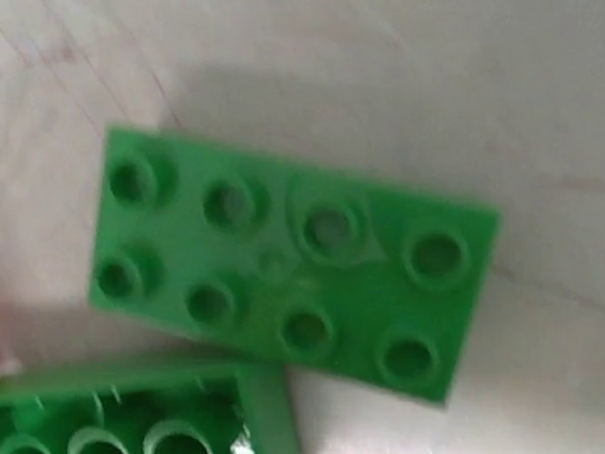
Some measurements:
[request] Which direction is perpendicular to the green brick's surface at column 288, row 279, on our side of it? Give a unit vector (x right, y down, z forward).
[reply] [-0.23, 0.08, -0.97]
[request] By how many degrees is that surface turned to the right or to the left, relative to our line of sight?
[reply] 15 degrees left
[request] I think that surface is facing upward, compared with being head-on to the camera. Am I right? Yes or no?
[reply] no
